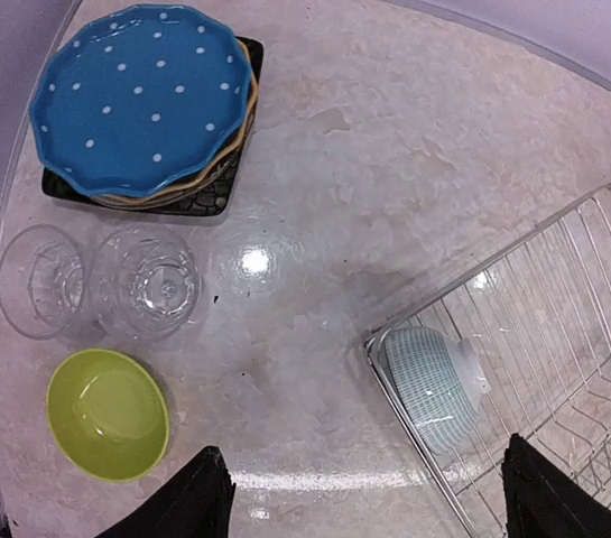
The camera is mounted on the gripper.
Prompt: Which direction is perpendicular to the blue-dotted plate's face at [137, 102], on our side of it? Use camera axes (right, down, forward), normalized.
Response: (0.21, -0.13, -0.97)

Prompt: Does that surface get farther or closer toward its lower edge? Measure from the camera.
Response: Closer.

